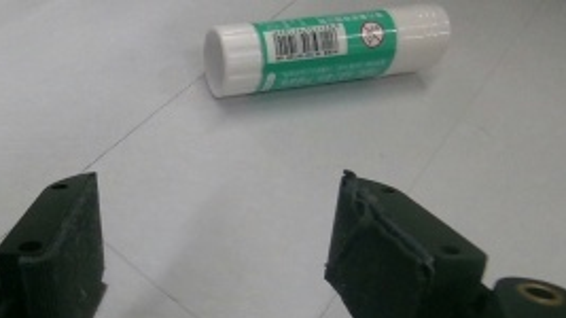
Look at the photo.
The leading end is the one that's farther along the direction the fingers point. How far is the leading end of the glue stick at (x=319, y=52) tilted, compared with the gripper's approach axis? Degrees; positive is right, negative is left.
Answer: 75
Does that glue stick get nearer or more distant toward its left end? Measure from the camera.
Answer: Nearer
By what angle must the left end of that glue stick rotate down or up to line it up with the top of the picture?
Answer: Turn it 6° up
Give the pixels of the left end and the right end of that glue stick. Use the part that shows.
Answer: (x=205, y=64) and (x=449, y=40)
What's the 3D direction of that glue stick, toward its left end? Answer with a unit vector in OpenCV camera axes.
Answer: x=-0.90, y=0.12, z=-0.43
